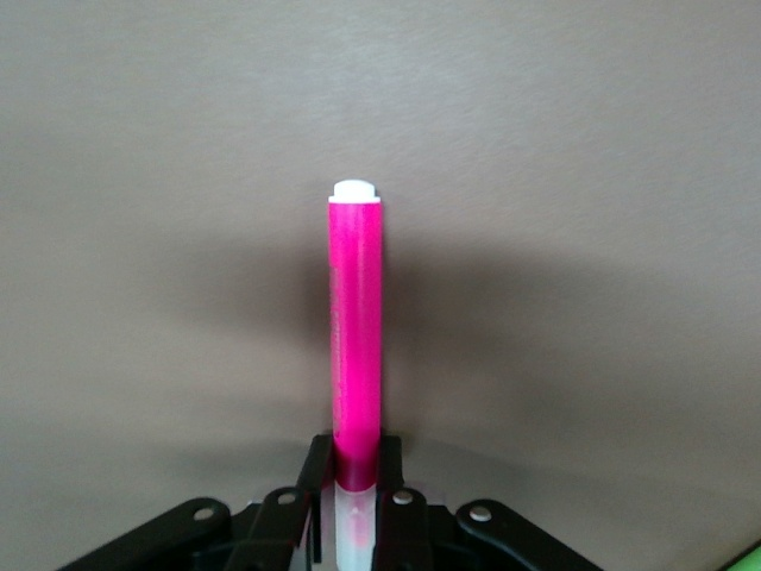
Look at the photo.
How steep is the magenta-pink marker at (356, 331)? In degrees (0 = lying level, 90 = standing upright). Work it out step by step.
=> Ends: upper (352, 180); lower (360, 490)
Axis, lower to upper (right, down, forward): (-0.01, -0.97, -0.23)
Up: (-0.04, 0.22, -0.97)
Result: 0 degrees
